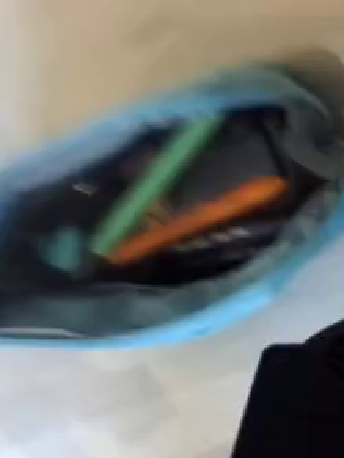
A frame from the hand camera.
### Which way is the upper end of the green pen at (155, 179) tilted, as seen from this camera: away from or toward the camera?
Toward the camera

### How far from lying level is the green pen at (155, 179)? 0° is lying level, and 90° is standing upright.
1 degree

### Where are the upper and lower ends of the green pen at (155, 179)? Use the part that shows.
(216, 111) and (93, 251)

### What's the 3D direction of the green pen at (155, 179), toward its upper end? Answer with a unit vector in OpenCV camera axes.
x=0.52, y=-0.59, z=-0.62

